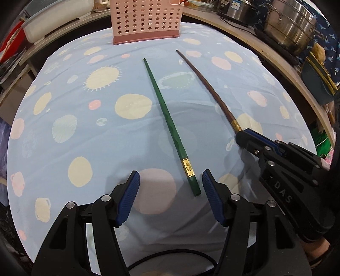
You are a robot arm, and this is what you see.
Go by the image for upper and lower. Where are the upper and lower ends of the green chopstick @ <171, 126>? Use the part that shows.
<144, 58> and <197, 195>
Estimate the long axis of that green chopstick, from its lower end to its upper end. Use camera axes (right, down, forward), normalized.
x=-0.32, y=-0.86, z=0.40
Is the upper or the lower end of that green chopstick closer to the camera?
Lower
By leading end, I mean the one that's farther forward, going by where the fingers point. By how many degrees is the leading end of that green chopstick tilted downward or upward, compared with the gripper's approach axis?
Up by 49 deg
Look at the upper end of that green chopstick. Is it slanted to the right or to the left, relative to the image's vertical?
Left
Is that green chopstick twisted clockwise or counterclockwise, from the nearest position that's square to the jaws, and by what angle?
CCW by 24 deg
